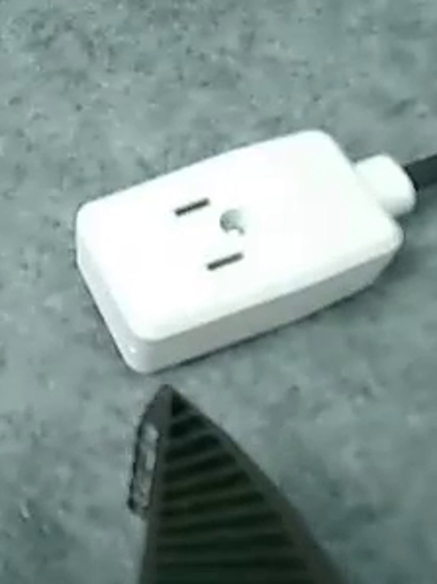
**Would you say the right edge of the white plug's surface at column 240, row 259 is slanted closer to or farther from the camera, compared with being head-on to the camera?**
farther from the camera

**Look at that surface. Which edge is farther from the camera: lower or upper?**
the upper edge

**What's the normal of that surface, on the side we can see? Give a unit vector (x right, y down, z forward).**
[0.13, -0.36, -0.92]

